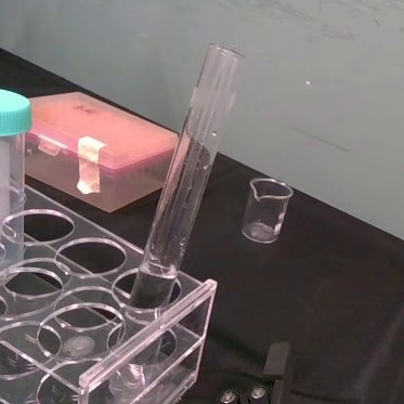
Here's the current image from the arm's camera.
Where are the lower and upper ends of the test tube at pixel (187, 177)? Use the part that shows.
(145, 309) and (229, 49)

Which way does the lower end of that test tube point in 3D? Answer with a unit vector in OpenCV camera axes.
[-0.29, 0.92, 0.27]

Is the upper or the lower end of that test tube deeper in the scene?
lower

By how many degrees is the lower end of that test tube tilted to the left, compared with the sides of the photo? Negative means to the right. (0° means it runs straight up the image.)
18

